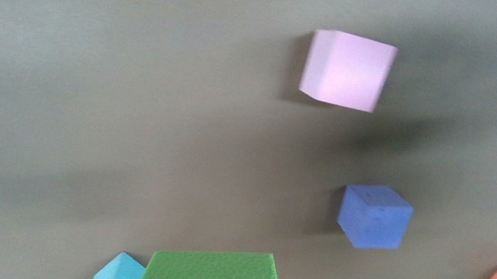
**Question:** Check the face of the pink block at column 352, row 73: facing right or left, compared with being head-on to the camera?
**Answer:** Right.

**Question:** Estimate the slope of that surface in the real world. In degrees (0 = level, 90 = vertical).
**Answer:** 1 degree.

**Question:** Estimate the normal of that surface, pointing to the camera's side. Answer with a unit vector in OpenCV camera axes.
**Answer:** [0.16, 0.28, -0.95]

